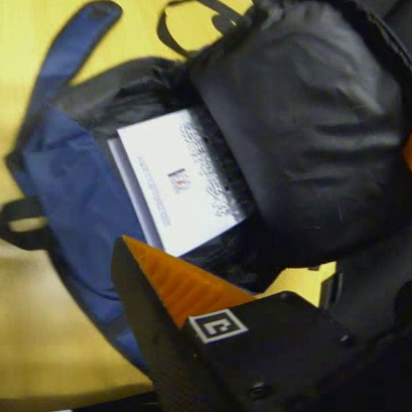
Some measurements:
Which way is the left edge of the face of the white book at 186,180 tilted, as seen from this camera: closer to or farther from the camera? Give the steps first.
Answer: Normal (right, down, forward): [0.61, -0.03, -0.79]
Result: closer
